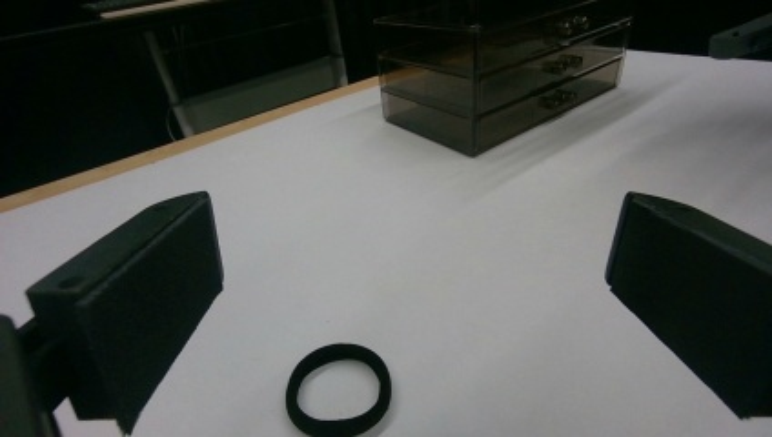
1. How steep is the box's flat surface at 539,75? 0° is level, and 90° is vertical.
89°
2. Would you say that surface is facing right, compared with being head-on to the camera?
yes
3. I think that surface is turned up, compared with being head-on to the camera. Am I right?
no
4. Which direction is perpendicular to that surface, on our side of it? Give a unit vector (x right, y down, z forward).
x=0.59, y=0.39, z=-0.71
